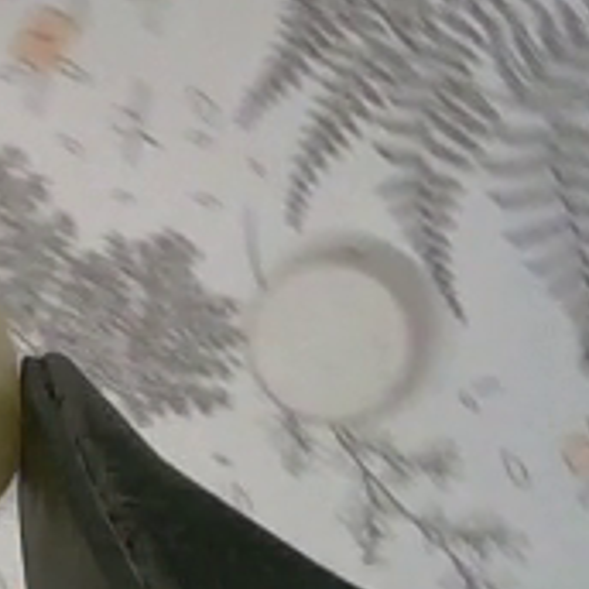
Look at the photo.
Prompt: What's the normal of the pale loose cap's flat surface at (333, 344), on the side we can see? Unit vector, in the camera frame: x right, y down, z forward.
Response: [-0.18, 0.03, -0.98]

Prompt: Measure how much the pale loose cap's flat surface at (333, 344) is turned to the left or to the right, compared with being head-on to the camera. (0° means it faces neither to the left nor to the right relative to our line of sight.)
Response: Left by 9 degrees

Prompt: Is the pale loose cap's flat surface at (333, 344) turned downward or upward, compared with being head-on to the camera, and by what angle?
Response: Down by 4 degrees

